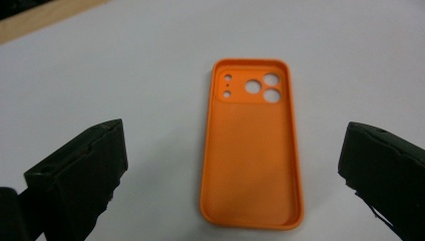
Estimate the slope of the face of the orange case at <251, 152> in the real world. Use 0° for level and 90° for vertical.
1°
